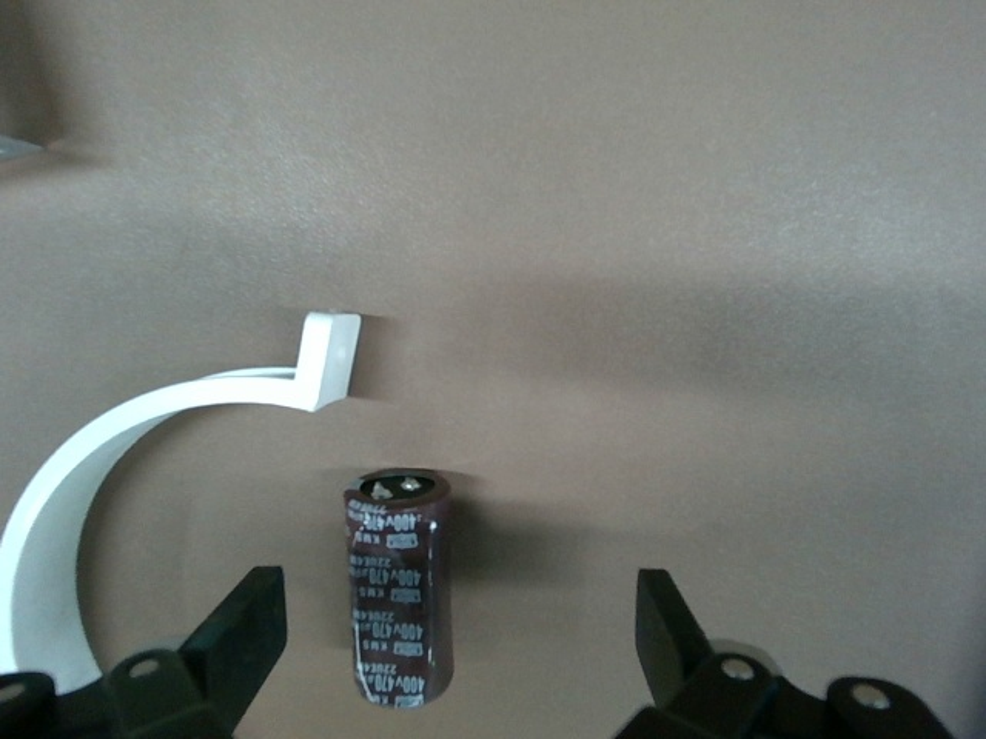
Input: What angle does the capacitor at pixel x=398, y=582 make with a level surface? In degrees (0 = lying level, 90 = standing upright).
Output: 1 deg
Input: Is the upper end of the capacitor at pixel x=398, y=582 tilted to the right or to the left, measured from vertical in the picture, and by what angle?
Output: 2 deg left
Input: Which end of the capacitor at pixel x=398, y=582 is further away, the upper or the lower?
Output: lower
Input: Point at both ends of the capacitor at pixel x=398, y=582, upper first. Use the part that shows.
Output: x=395, y=468 and x=402, y=709
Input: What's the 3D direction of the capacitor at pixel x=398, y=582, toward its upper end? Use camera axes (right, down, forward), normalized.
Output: (0.00, -0.99, -0.16)
